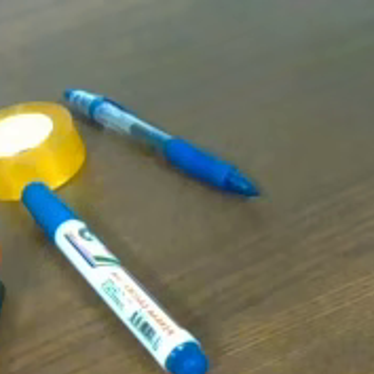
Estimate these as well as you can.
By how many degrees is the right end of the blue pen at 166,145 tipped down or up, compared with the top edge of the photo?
29 degrees down
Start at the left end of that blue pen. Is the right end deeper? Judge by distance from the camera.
no
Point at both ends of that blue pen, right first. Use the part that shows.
257,195 and 65,90
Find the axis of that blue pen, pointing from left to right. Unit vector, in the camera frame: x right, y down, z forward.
x=0.64, y=0.35, z=-0.69
